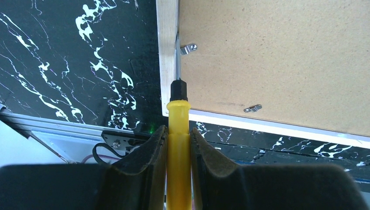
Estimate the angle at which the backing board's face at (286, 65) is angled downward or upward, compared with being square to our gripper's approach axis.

2 deg down.

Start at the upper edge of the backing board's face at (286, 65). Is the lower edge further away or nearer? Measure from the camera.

Further away.

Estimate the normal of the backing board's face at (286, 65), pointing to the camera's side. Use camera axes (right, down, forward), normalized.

x=-0.16, y=0.77, z=-0.61

